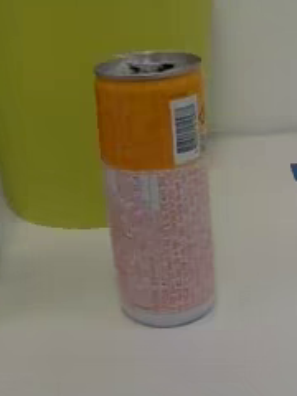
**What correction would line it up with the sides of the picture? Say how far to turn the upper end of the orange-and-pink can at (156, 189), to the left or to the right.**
turn it 7 deg right

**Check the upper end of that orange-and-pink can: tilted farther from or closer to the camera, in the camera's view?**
closer

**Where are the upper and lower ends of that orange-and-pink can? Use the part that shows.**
(139, 52) and (174, 327)

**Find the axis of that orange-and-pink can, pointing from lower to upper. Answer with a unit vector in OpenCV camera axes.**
[-0.12, -0.91, -0.41]

